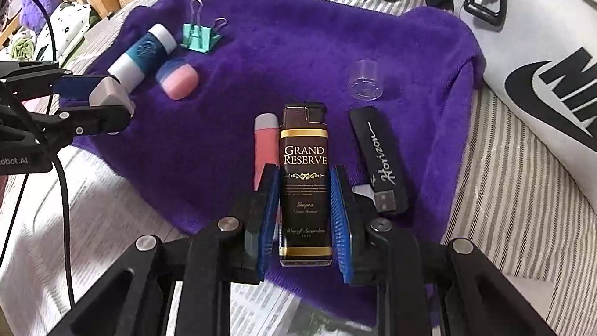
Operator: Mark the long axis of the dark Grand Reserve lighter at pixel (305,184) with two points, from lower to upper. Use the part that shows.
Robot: (307,266) and (303,102)
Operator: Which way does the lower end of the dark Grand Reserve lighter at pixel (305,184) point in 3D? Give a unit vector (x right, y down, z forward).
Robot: [0.02, 0.97, -0.25]
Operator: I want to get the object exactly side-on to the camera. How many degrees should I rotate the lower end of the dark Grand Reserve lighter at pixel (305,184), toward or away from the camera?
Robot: Turn it 12° away from the camera.
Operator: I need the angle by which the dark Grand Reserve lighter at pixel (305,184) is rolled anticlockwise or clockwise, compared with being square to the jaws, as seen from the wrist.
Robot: 2° anticlockwise.
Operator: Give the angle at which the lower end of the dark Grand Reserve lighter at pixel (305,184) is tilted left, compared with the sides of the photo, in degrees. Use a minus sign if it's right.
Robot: -2
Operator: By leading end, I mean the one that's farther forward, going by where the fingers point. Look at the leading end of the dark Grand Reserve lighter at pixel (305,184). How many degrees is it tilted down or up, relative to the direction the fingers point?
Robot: 47° up.
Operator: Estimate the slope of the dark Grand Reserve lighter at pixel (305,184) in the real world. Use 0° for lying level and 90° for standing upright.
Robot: 8°.
